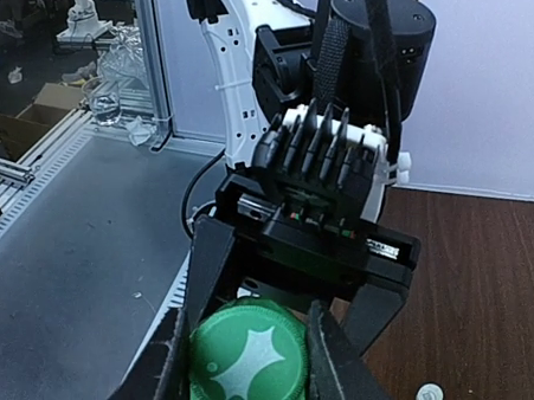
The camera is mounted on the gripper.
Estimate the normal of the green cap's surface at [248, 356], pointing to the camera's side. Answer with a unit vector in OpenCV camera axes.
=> x=-0.12, y=-0.33, z=-0.94
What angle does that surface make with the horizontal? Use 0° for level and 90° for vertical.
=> 27 deg.
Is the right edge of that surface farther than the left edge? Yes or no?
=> No.
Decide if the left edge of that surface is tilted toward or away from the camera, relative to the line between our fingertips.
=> Away.
